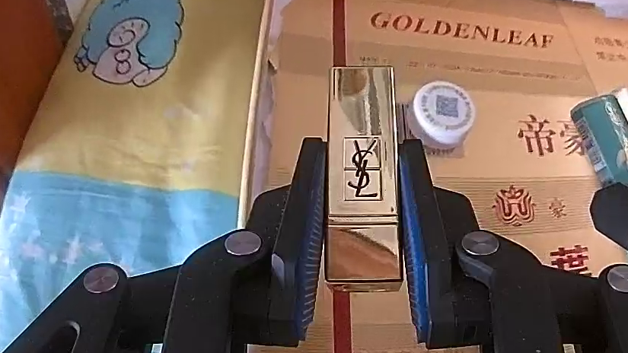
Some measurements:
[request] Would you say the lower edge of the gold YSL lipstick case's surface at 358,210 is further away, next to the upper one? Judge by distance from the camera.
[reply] No
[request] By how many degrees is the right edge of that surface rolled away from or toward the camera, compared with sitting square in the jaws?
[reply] 2° toward the camera
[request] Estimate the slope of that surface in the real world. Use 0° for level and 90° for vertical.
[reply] 17°
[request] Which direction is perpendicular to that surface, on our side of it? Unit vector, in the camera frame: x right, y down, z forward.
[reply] [-0.13, -0.27, -0.95]
